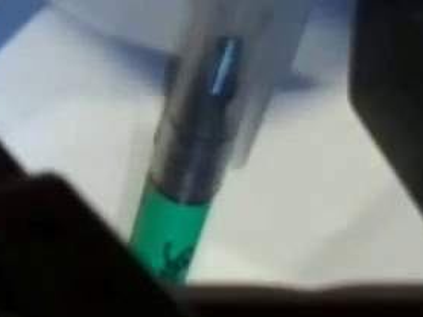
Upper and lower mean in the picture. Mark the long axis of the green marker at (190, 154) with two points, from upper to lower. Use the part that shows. (225, 33) and (154, 278)
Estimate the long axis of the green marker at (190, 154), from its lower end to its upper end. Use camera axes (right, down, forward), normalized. (0.26, -0.81, -0.52)
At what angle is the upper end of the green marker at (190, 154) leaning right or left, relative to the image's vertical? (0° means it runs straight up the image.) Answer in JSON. {"direction": "right", "degrees": 16}
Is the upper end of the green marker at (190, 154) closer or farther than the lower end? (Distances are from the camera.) closer
